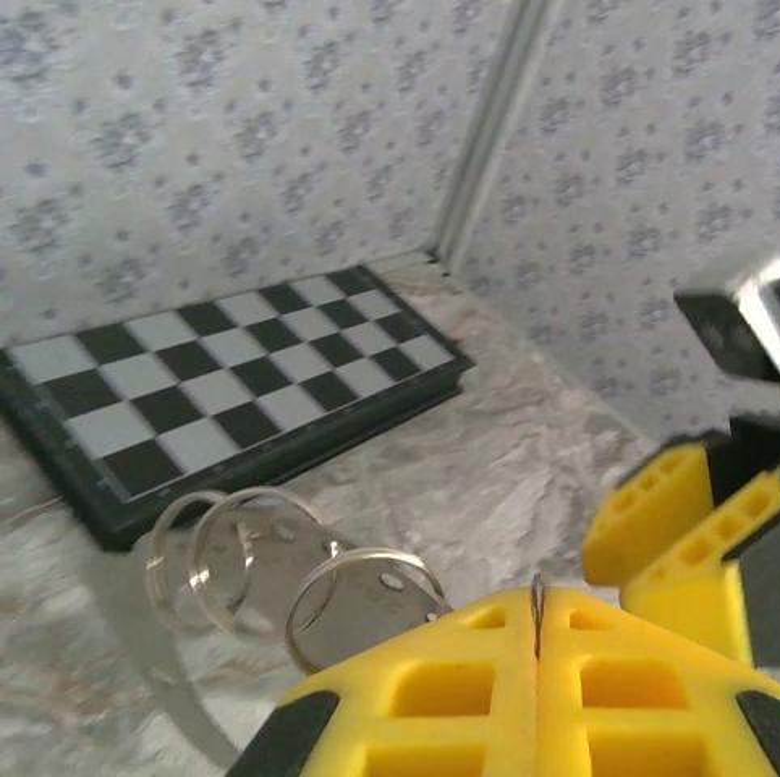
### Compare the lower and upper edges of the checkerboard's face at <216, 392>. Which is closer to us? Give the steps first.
Normal (right, down, forward): [0.25, -0.70, -0.66]
Result: lower

